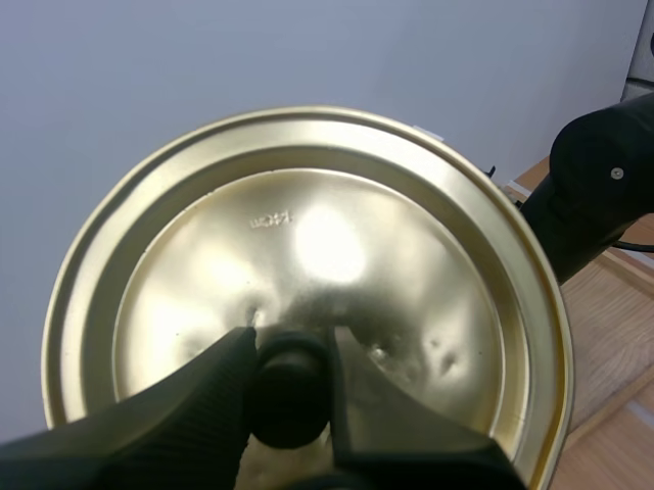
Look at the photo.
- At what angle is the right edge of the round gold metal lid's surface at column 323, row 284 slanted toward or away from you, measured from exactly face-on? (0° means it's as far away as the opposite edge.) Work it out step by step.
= Normal (right, down, forward): x=-0.05, y=-0.01, z=-1.00
Result: Toward me by 3°
